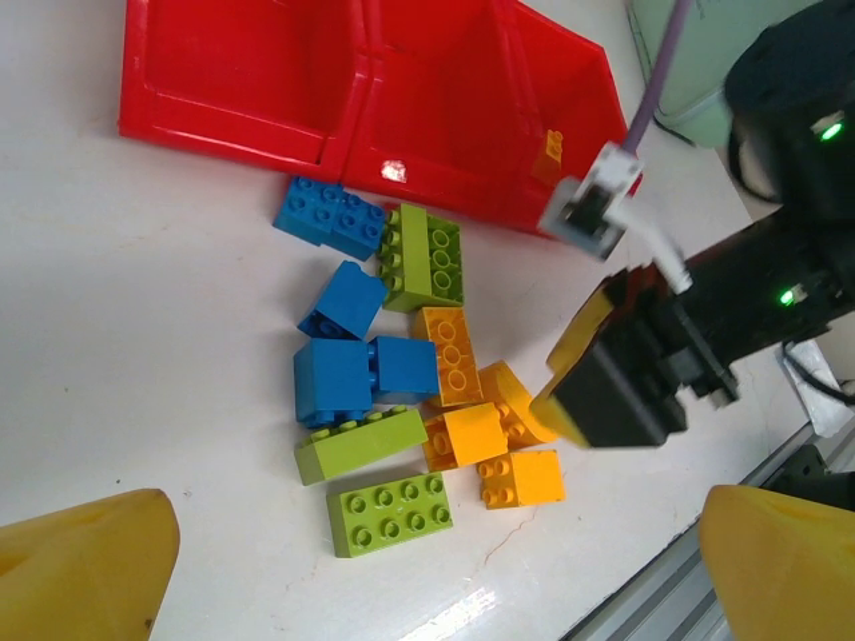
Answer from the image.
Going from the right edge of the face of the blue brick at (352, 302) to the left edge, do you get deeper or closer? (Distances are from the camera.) closer
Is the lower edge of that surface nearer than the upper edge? yep
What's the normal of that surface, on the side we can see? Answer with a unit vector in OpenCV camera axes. (0.51, -0.33, -0.80)
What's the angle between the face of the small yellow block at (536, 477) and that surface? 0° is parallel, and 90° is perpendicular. 0°
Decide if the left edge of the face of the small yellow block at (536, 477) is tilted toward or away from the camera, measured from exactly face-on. toward the camera
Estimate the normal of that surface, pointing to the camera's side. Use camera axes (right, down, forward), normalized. (0.51, -0.33, -0.80)
